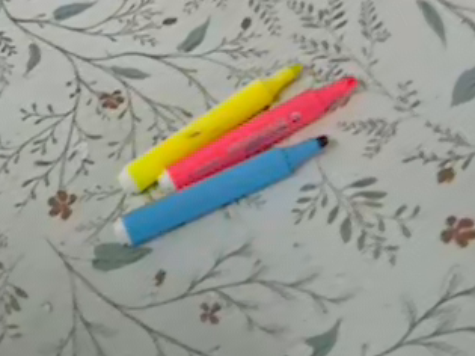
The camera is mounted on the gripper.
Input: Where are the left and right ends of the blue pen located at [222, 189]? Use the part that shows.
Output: [121, 234] and [326, 142]
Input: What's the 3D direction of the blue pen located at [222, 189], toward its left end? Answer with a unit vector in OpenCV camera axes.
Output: [-0.91, 0.40, -0.12]
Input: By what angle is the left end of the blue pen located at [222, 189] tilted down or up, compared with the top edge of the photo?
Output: 24° down
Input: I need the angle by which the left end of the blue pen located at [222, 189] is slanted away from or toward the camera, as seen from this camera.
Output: 6° toward the camera
